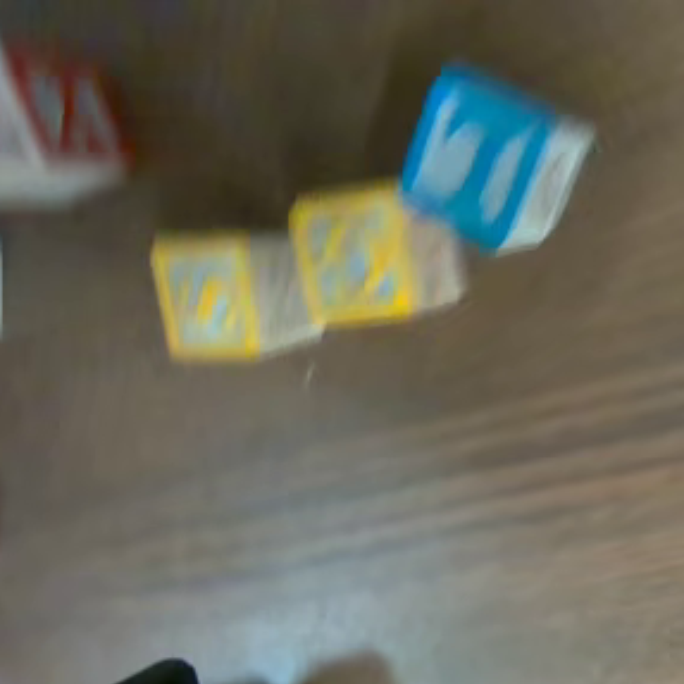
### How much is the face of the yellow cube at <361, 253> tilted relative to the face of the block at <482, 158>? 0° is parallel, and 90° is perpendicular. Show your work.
Normal (right, down, forward): x=-0.53, y=0.18, z=-0.83
Other normal: x=-0.52, y=0.17, z=-0.84
Result: 1 degree

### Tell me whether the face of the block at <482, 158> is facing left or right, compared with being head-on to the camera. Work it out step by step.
Normal (right, down, forward): x=-0.52, y=0.17, z=-0.84
Result: left

